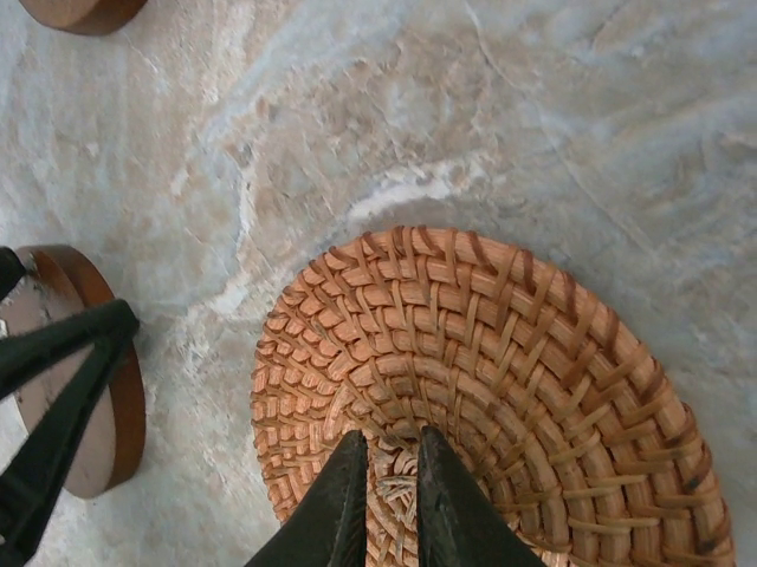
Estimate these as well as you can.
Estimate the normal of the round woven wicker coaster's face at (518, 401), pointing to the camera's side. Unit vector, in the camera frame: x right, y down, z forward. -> [-0.59, 0.13, -0.80]
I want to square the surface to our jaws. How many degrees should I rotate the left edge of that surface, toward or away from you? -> turn it toward me by 35 deg
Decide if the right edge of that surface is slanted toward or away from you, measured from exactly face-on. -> toward me
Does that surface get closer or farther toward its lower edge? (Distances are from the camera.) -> farther
